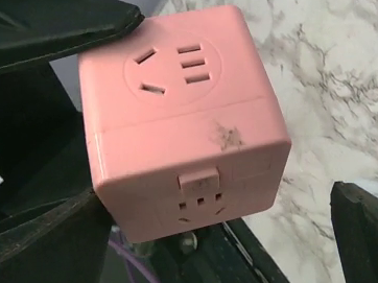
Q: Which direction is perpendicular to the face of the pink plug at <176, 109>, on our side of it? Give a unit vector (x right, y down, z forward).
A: x=-0.08, y=-0.46, z=-0.88
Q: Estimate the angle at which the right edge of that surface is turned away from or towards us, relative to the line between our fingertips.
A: 3 degrees away from us
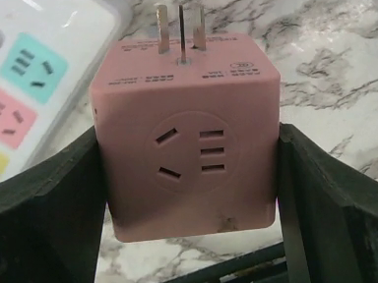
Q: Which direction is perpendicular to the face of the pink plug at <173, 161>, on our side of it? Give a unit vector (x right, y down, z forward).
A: x=0.04, y=0.49, z=-0.87
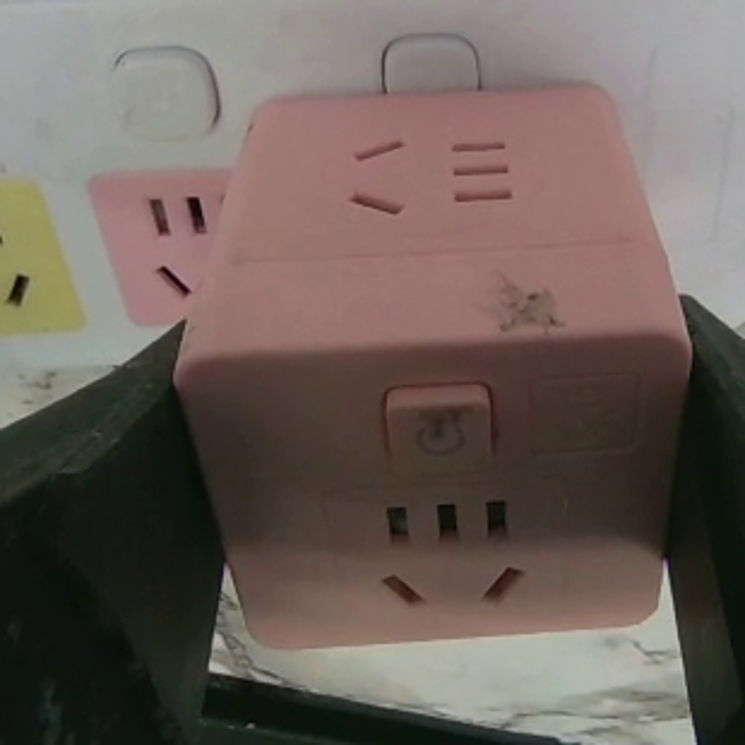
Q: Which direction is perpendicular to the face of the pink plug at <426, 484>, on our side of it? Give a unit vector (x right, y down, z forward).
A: x=-0.03, y=0.66, z=-0.75
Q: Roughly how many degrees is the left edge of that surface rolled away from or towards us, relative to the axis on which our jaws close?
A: 5 degrees towards us
